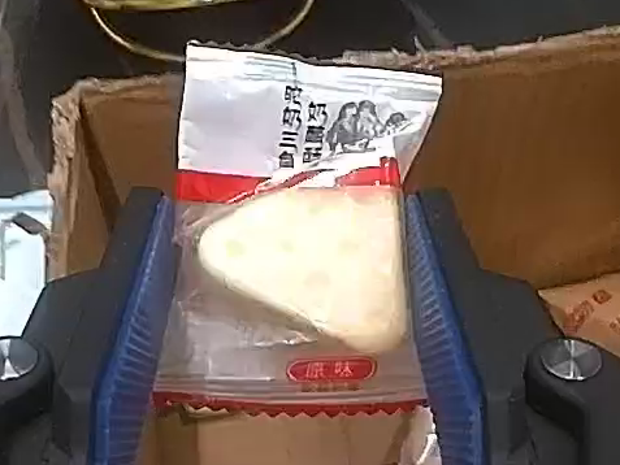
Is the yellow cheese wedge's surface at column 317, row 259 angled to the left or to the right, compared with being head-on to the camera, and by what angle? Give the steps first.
Normal (right, down, forward): [0.01, -0.34, -0.94]
Result: To the right by 1 degree.
